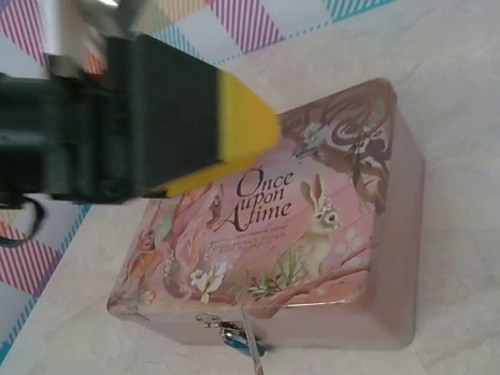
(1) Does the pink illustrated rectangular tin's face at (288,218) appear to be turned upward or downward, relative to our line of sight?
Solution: Up
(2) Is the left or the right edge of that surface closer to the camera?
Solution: Right
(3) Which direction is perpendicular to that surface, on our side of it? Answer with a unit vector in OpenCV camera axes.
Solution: (-0.60, -0.57, -0.57)
